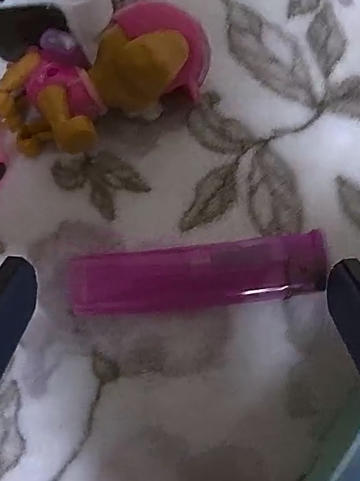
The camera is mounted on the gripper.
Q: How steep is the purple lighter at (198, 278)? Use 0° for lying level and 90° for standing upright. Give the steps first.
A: Ends: right (328, 260); left (68, 286)
Axis, left to right (right, down, forward): x=0.99, y=-0.10, z=-0.07
Up: x=-0.06, y=-0.20, z=-0.98
Result: 2 deg.
